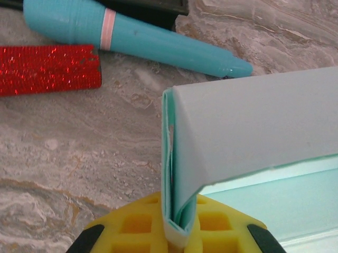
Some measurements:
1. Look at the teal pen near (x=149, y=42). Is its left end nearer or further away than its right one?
Nearer.
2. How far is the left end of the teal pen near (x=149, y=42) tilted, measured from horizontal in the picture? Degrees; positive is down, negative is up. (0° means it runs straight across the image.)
-16
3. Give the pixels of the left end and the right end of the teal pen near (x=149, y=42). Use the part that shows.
(x=23, y=7) and (x=251, y=72)
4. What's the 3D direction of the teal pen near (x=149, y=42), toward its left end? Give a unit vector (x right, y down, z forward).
[-0.92, -0.12, -0.37]
